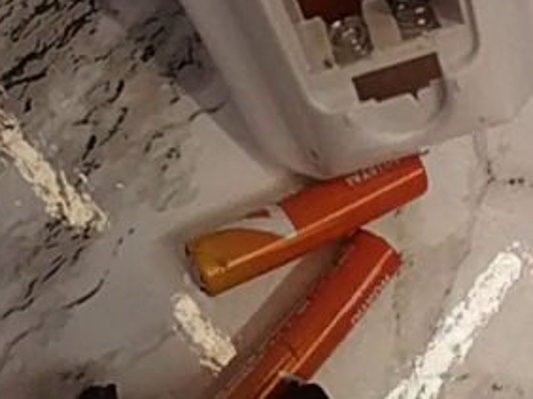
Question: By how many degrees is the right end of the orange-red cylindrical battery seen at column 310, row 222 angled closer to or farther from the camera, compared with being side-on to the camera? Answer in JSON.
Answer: {"direction": "farther", "degrees": 15}

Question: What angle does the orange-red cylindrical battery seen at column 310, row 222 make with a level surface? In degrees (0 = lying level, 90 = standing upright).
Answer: 2 deg

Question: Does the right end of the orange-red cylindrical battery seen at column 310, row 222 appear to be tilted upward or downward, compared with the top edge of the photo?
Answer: up

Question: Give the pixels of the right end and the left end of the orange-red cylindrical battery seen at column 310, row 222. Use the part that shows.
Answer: column 423, row 167 and column 195, row 273

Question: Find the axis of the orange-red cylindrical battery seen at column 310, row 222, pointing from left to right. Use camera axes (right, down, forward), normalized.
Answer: (0.90, -0.39, 0.21)

